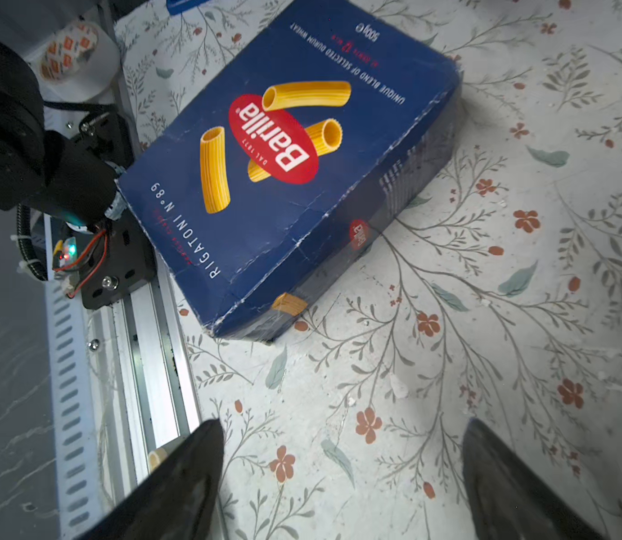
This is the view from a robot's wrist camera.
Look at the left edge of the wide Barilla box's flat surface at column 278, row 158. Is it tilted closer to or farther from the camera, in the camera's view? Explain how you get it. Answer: Normal (right, down, forward): x=-0.36, y=-0.26, z=-0.90
Result: farther
